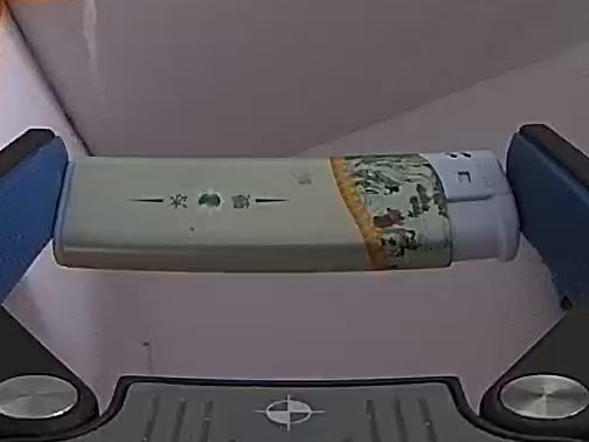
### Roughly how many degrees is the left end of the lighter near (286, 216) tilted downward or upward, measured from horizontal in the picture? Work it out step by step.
Ends: left (52, 217); right (520, 201)
Result: down by 2 degrees

